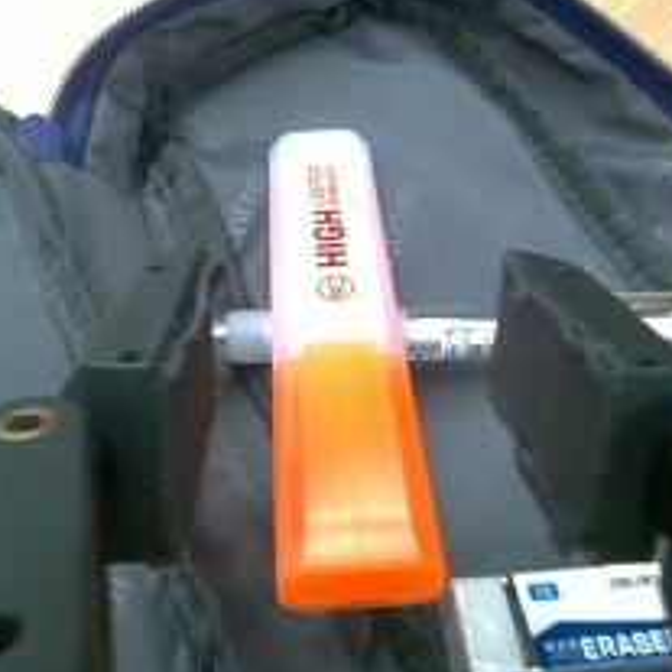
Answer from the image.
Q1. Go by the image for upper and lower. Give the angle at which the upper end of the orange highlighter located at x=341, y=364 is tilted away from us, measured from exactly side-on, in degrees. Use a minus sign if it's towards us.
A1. 45

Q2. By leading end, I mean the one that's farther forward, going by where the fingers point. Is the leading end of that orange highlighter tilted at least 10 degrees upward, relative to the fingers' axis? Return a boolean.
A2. true

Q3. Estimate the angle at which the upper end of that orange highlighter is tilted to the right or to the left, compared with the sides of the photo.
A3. 6 degrees left

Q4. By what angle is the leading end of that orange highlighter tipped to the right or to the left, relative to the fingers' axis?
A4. 3 degrees left

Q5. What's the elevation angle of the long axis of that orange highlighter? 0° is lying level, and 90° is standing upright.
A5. 16 degrees

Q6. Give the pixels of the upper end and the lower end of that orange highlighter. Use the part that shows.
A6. x=316, y=130 and x=366, y=608

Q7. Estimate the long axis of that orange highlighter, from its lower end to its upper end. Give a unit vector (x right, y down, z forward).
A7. [-0.08, -0.74, 0.67]

